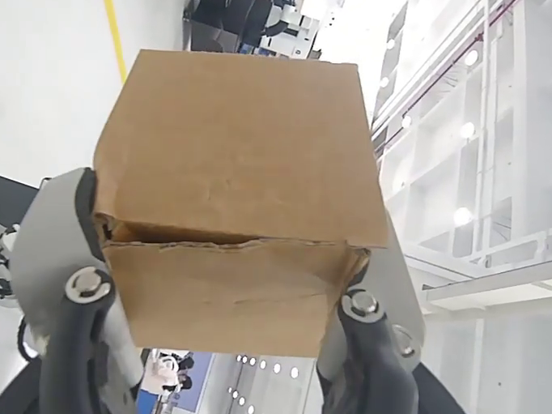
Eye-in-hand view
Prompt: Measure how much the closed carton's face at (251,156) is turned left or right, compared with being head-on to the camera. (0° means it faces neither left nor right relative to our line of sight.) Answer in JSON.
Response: {"direction": "right", "degrees": 7}

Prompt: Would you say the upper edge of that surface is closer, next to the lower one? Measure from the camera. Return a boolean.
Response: false

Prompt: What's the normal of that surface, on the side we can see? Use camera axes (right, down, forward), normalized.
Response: x=0.15, y=-0.55, z=-0.82

